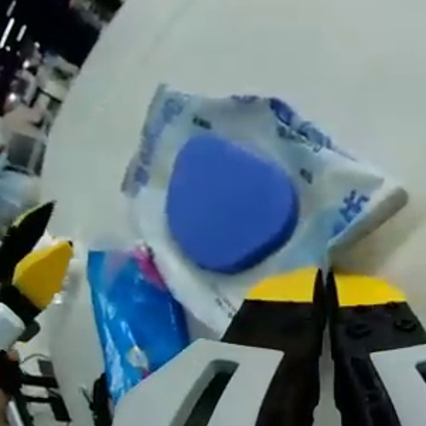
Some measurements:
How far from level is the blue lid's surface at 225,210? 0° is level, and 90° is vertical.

3°.

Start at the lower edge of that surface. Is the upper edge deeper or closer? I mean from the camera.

Deeper.

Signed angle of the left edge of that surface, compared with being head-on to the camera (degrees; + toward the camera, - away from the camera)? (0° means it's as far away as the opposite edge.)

-44

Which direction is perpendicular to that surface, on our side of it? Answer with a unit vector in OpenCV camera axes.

(-0.71, -0.22, -0.67)

